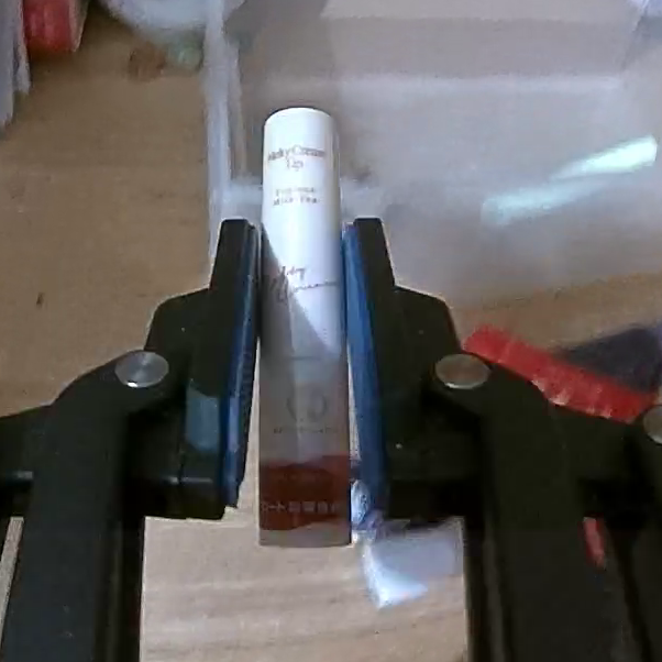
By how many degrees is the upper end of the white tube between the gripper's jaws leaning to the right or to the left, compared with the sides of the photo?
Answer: Left by 1 degree
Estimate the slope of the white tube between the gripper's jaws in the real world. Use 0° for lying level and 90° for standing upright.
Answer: 12 degrees
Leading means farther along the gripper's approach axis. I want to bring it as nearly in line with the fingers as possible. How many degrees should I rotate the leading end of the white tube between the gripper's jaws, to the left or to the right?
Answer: Turn it right by 1 degree
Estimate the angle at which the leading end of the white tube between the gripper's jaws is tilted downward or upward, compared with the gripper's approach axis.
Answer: Up by 33 degrees
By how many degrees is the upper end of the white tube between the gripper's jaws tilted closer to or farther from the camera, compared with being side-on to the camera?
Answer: Farther by 22 degrees
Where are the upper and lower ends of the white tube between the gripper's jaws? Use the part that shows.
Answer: <299, 108> and <309, 546>
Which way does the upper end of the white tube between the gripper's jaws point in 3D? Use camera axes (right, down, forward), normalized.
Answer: [-0.04, -0.94, 0.32]
